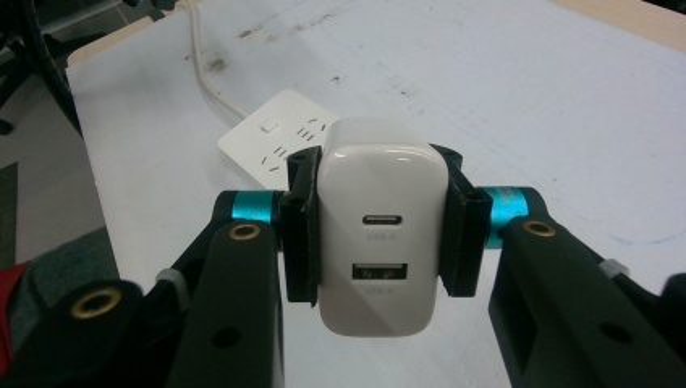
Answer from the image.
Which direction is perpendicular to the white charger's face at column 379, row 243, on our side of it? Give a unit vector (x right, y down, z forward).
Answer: x=-0.03, y=0.30, z=-0.95
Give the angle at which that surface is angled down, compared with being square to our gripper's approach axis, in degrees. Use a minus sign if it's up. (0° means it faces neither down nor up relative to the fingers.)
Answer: -1
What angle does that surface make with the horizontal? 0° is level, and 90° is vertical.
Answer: 52 degrees.
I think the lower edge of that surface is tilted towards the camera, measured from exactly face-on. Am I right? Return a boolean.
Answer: False
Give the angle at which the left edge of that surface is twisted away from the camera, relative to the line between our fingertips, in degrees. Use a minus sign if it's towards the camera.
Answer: 2
